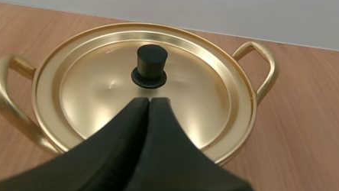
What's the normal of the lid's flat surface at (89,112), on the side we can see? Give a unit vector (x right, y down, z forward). [0.17, -0.73, -0.66]
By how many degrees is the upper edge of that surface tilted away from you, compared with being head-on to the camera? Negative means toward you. 44
